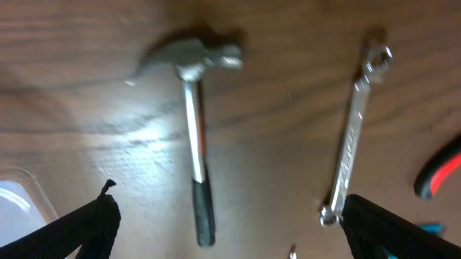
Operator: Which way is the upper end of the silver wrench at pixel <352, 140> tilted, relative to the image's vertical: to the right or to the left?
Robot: to the right
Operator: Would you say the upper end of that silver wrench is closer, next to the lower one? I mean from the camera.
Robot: yep
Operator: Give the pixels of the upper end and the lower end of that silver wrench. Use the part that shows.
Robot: <375, 46> and <329, 229>
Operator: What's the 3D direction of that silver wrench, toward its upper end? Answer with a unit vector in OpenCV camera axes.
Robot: (-0.02, -0.89, -0.45)
